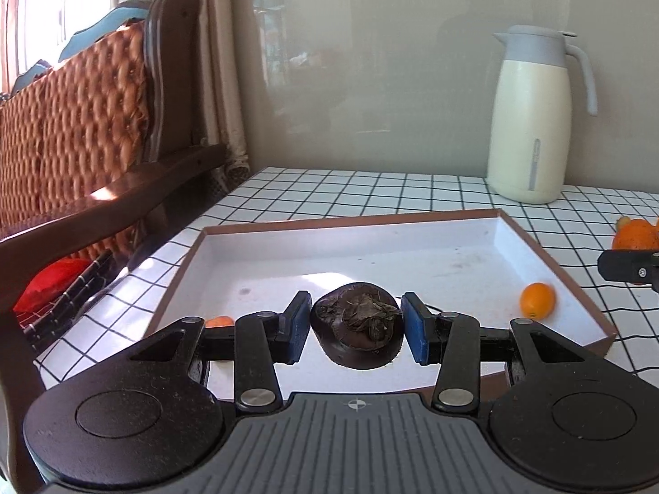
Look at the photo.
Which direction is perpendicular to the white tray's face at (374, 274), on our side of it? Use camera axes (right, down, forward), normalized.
(-0.06, -0.84, -0.53)
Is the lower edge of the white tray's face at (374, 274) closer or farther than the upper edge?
closer
